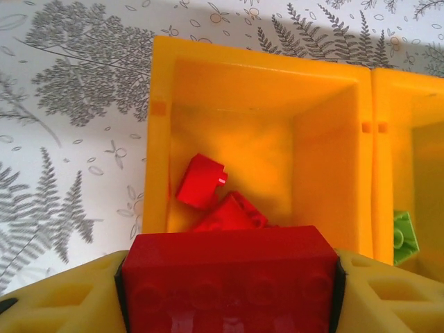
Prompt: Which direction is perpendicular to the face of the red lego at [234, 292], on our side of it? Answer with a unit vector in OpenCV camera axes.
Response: (0.06, 0.15, -0.99)

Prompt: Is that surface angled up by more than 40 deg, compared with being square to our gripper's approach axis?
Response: No.

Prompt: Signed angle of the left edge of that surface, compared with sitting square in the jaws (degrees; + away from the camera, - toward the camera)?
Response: -5

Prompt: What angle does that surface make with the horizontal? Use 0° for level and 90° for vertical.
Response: 16 deg.

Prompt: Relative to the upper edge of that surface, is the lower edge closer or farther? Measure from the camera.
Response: Farther.

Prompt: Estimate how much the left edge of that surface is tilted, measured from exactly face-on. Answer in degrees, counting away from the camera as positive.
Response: -7

